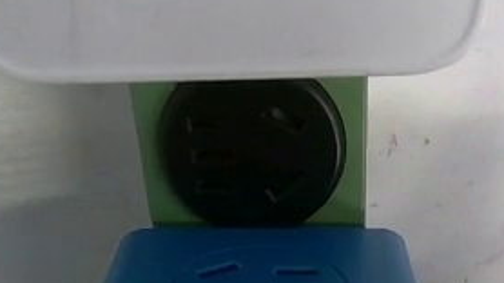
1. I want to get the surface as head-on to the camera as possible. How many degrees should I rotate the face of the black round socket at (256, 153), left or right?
Turn it 1 degree right
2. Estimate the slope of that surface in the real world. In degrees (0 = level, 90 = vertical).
32 degrees
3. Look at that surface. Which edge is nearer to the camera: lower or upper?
The upper edge
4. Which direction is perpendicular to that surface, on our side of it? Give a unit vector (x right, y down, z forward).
x=-0.02, y=0.38, z=-0.93
